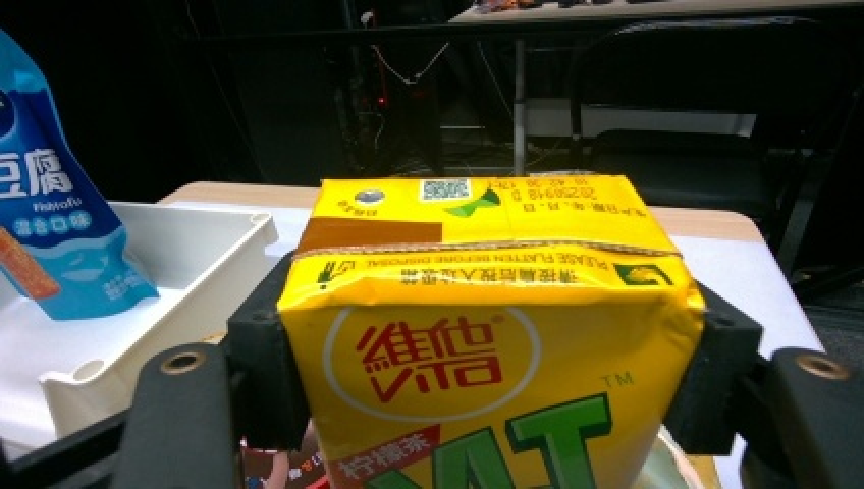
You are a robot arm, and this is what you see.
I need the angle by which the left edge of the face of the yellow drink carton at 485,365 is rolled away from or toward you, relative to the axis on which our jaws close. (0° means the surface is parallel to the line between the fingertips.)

away by 1°

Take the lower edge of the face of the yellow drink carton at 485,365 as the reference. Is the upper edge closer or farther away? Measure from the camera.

closer

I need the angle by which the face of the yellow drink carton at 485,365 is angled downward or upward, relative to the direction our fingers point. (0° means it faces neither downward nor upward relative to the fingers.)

down by 10°

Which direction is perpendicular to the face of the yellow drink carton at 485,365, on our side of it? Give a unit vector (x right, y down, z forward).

(0.00, 0.47, -0.88)

